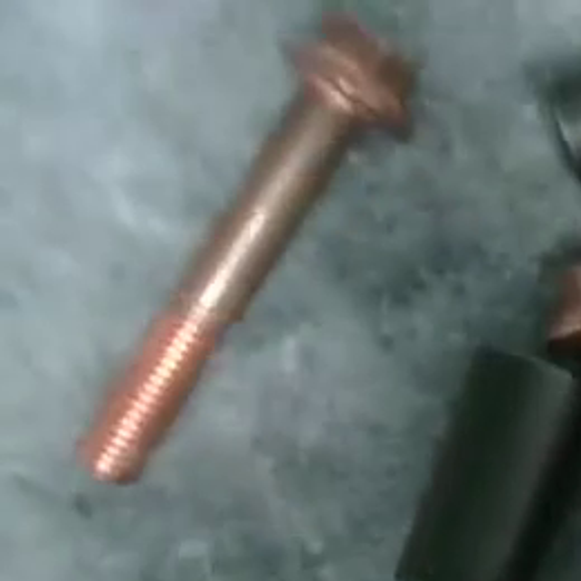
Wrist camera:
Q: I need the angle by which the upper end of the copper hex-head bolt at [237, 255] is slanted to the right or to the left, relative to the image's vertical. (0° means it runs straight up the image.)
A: right by 33°
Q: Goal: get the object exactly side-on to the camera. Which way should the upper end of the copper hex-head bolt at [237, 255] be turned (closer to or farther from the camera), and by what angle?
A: turn it farther from the camera by 5°
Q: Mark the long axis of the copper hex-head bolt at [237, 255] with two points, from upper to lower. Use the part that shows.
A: [378, 37] and [95, 477]
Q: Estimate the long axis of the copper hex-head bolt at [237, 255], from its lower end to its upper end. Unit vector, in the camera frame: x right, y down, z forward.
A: [0.53, -0.84, -0.08]
